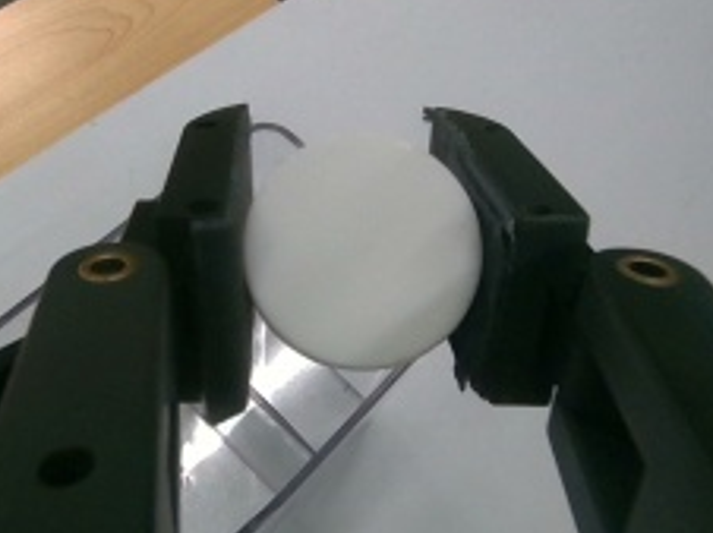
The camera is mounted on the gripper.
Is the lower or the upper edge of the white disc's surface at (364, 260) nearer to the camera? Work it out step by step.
Normal (right, down, forward): [0.08, -0.17, -0.98]
Result: the lower edge
